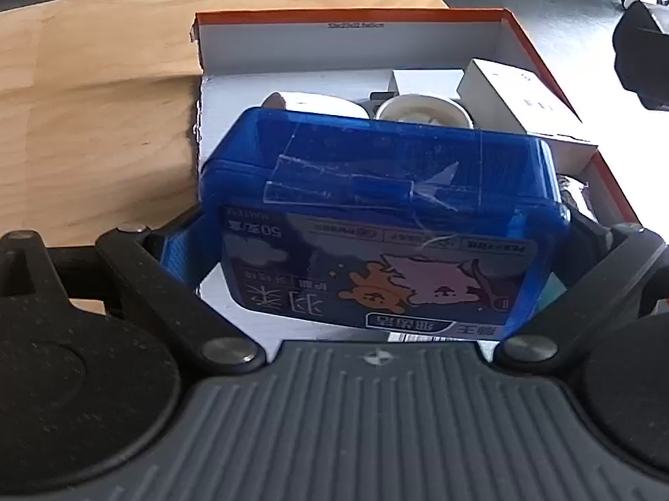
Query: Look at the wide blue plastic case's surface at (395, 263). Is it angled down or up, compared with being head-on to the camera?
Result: Down
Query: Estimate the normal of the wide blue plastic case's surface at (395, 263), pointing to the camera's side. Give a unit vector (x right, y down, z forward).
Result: x=-0.20, y=0.66, z=-0.73
